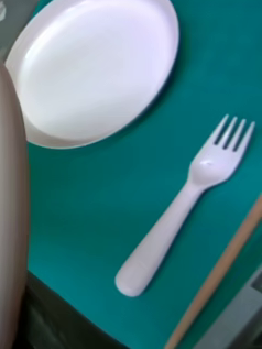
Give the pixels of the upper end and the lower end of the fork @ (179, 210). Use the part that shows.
(243, 119) and (122, 293)
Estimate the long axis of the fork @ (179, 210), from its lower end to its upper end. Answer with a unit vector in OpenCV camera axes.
(0.49, -0.87, 0.01)
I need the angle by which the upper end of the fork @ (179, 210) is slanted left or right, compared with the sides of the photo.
35° right
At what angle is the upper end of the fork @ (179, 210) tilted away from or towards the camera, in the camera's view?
1° towards
